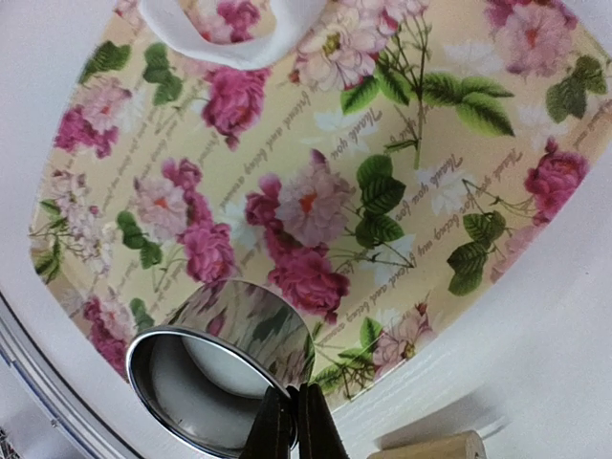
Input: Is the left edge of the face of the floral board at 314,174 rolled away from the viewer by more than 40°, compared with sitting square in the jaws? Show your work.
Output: Normal (right, down, forward): [-0.24, 0.23, -0.94]
Line between the fingertips: [1.00, -0.01, 0.02]
Result: No.
